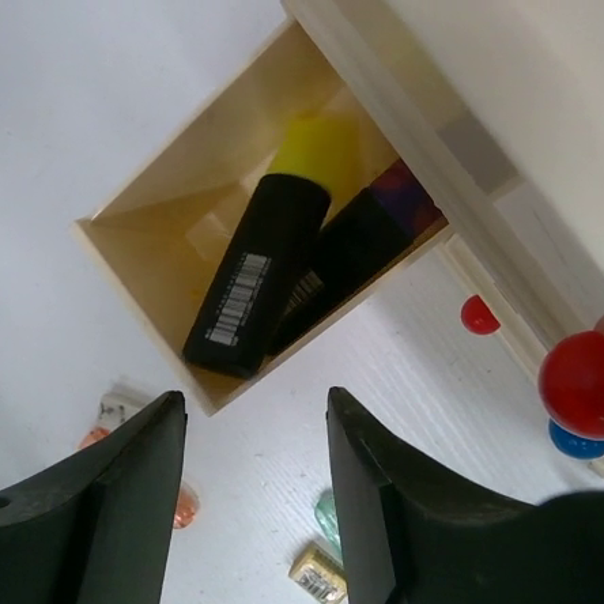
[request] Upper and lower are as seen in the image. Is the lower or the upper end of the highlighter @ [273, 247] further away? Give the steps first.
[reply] Ends: upper [337, 111]; lower [214, 374]
Axis, lower to upper (right, down, forward): (0.34, -0.82, 0.45)
Result: upper
